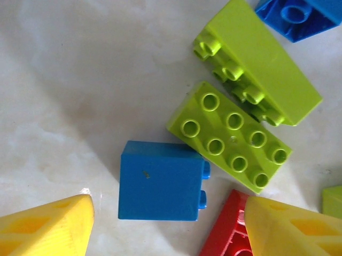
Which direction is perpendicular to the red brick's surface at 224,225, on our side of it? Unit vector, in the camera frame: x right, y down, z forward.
[-0.90, -0.43, -0.11]
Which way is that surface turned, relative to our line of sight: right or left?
Left.
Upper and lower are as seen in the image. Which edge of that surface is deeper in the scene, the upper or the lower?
Upper.
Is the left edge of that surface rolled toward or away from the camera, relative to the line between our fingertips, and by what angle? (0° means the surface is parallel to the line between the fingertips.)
Away by 64°.
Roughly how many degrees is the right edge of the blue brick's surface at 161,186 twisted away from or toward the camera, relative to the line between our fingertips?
Away by 5°.
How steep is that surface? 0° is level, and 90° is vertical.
2°.
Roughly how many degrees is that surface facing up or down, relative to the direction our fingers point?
Up by 19°.
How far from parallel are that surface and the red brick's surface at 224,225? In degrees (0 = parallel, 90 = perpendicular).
89°.
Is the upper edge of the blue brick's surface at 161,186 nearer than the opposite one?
Yes.
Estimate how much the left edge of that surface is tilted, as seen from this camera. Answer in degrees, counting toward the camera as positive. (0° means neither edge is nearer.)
3
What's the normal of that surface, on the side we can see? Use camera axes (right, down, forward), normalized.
[0.10, 0.11, -0.99]
